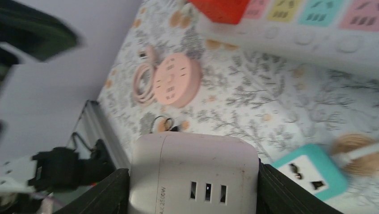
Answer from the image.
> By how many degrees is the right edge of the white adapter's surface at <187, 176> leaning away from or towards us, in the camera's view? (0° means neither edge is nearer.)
7° towards us
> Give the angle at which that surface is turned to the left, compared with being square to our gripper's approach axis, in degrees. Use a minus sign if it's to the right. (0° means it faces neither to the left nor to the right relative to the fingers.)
5
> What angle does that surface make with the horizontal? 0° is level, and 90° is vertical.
36°
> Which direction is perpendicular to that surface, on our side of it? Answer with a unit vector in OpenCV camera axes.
x=-0.11, y=-0.13, z=-0.99
